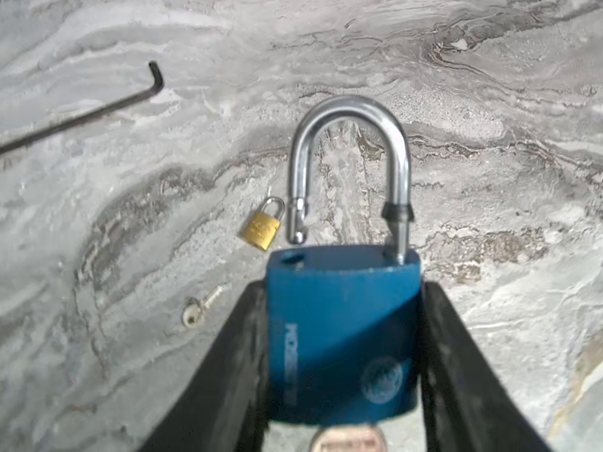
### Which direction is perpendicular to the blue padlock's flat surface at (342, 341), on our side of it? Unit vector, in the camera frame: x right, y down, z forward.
x=-0.07, y=0.24, z=-0.97

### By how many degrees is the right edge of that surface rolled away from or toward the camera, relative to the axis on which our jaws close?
3 degrees away.

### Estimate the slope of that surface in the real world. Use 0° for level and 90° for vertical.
35 degrees.

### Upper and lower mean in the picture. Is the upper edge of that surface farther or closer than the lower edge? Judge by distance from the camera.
Closer.

